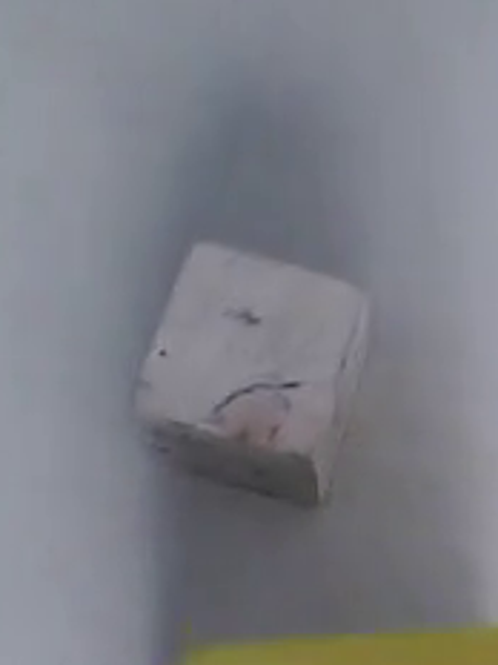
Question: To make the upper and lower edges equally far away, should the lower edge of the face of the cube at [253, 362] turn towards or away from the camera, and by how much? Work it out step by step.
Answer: Normal (right, down, forward): [-0.09, -0.37, -0.92]
Result: turn it 21° away from the camera

